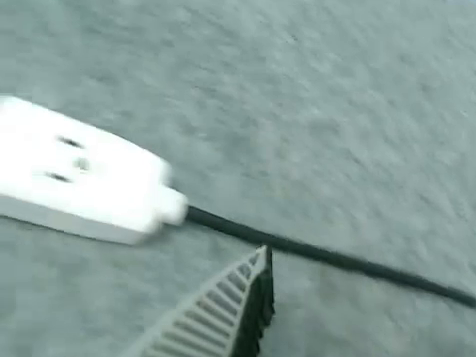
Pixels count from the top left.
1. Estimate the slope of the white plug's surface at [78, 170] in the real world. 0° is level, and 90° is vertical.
3°
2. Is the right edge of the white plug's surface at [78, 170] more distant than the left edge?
Yes
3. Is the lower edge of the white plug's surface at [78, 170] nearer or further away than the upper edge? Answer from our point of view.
Nearer
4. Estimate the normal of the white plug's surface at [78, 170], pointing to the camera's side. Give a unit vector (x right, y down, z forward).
[0.40, -0.39, -0.83]
